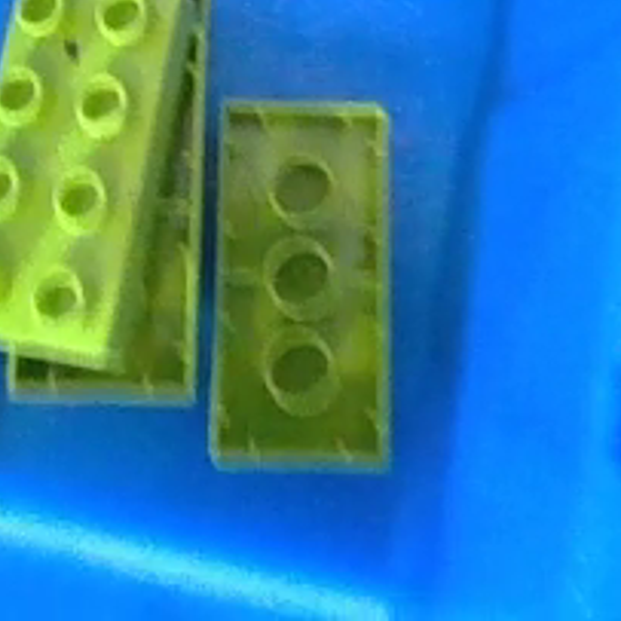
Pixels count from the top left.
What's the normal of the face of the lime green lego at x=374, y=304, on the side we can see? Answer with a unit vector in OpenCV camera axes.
x=0.07, y=-0.01, z=-1.00

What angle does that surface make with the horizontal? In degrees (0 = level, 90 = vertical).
2°

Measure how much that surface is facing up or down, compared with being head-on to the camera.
up by 1°

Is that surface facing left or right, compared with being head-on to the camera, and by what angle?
right by 7°

